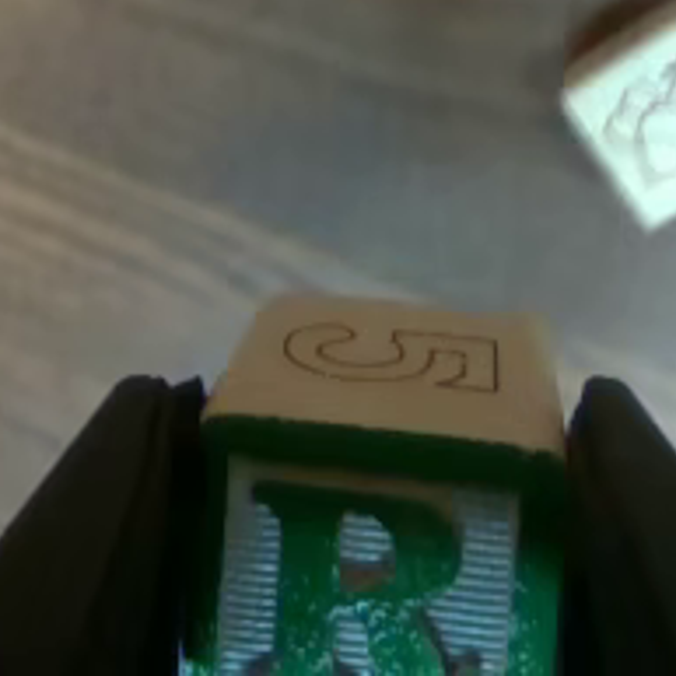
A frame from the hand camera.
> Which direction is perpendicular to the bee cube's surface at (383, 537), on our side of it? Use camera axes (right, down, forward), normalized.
(-0.10, 0.27, -0.96)
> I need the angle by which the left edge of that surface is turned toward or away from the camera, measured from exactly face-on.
4 degrees away from the camera
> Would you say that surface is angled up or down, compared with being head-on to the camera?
down
